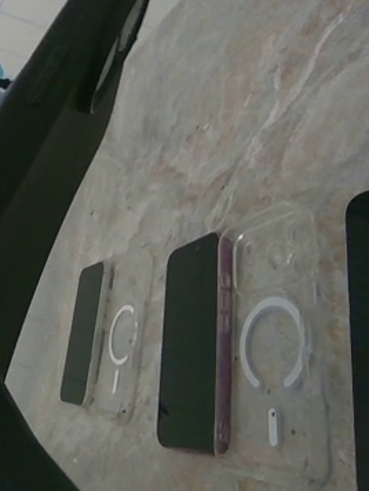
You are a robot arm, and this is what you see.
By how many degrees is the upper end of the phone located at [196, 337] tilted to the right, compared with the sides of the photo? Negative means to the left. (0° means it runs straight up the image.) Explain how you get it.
Ends: upper [198, 231]; lower [193, 453]
Result: 1
